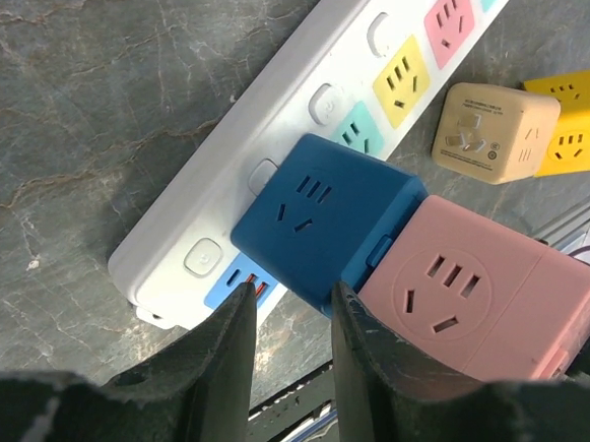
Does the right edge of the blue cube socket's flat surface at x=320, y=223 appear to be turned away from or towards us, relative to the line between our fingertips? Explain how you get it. Normal (right, down, forward): x=-0.50, y=-0.45, z=-0.74
Line between the fingertips: x=1.00, y=-0.01, z=0.00
Result: Towards.
